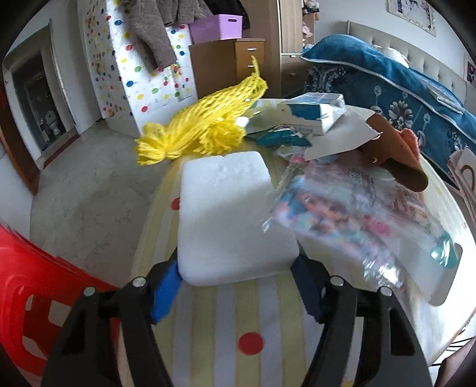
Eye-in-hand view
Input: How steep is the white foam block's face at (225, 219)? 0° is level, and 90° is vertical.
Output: 6°
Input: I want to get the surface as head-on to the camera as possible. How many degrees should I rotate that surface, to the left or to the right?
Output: turn it 5° right
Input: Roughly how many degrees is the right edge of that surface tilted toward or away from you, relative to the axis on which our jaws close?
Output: 2° toward
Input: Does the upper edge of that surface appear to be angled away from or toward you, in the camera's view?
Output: away
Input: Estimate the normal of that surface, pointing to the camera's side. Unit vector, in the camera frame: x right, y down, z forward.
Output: x=-0.01, y=-0.61, z=-0.79
